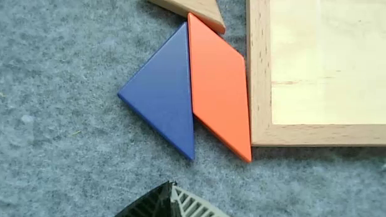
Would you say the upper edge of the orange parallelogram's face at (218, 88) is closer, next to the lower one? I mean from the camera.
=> nope
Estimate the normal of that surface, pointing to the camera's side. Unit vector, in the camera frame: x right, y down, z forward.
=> (0.05, -0.23, -0.97)
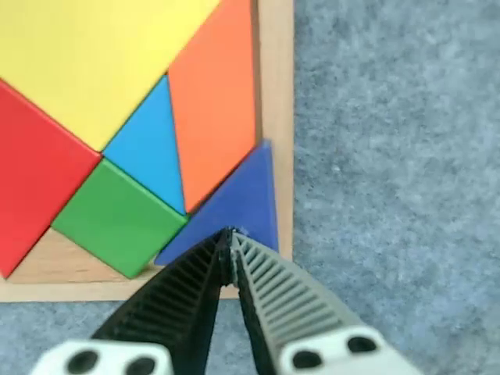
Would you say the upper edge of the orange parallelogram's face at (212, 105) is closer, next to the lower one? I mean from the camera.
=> yep
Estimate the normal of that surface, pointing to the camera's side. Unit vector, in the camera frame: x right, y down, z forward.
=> (0.01, 0.41, -0.91)
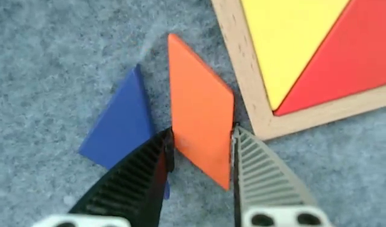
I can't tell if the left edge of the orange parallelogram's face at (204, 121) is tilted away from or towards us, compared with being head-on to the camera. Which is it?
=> away from us
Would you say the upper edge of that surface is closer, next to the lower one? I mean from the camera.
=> yep
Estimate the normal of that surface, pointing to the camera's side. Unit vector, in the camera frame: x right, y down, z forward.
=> (-0.21, 0.48, -0.85)
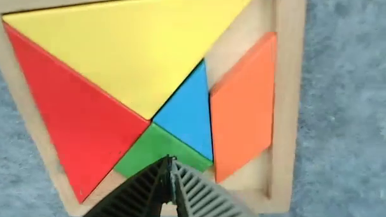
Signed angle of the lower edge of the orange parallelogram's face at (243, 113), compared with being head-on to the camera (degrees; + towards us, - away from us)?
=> -29
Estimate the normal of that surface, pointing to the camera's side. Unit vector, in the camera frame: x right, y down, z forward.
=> (0.00, 0.46, -0.89)
